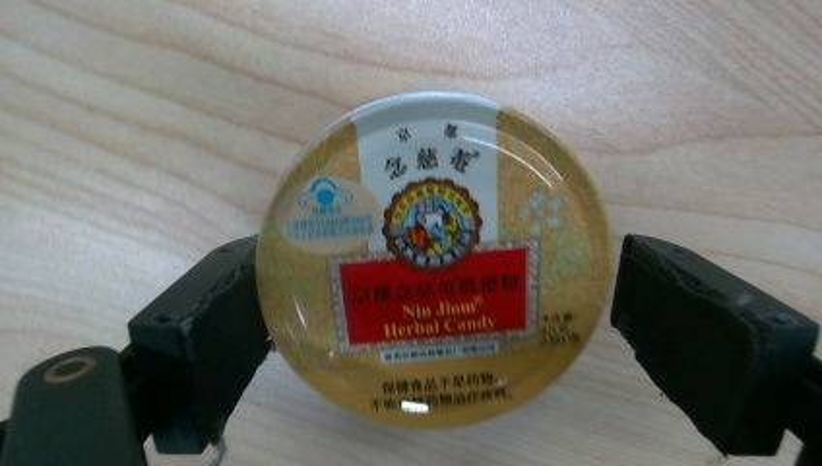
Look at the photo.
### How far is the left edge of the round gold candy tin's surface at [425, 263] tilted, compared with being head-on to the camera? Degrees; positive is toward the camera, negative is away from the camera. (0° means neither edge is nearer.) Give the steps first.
Normal (right, down, forward): [0.05, 0.30, -0.95]
Result: 5

